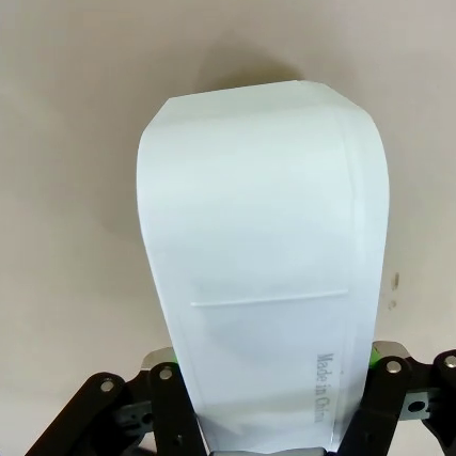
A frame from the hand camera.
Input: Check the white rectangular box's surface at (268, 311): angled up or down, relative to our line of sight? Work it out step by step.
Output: Normal (right, down, forward): x=-0.01, y=0.45, z=-0.89
Result: down
